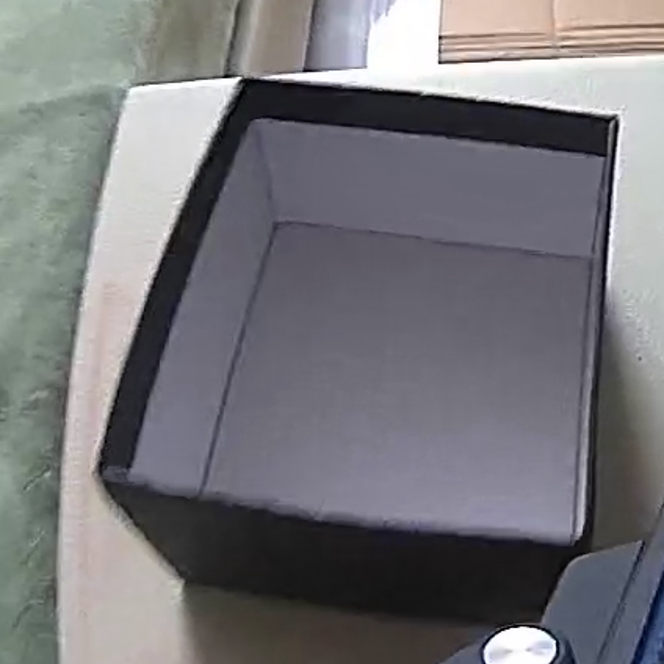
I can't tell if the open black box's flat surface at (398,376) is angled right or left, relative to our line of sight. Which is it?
left

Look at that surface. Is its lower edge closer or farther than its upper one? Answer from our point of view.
closer

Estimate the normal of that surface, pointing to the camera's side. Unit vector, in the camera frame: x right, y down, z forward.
(-0.17, -0.56, -0.81)

